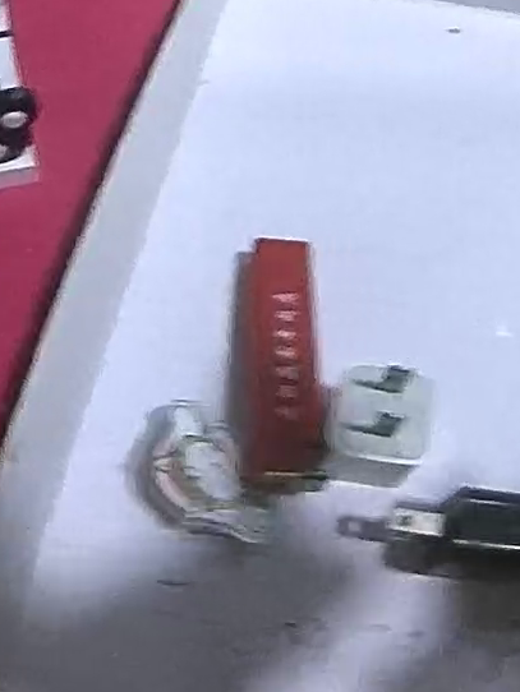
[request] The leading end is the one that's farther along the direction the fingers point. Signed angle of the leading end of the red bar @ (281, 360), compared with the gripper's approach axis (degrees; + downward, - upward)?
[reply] -19
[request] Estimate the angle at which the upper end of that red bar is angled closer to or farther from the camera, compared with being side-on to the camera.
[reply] farther from the camera by 24 degrees
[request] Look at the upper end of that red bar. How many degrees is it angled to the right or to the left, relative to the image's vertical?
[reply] to the left by 4 degrees
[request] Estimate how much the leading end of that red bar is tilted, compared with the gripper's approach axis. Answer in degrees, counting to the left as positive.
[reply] 3
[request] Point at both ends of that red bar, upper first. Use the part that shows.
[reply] (273, 237) and (289, 482)
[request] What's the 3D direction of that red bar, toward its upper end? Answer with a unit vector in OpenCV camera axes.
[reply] (-0.04, -0.91, 0.42)
